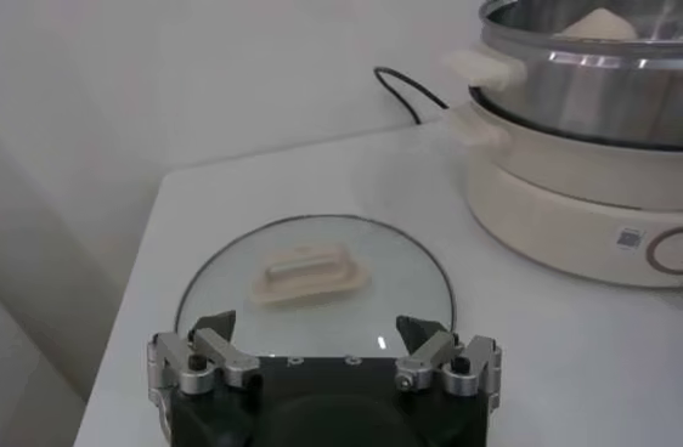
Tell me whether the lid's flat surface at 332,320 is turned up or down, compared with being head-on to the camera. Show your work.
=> Normal (right, down, forward): x=-0.07, y=-0.77, z=-0.63
Result: up
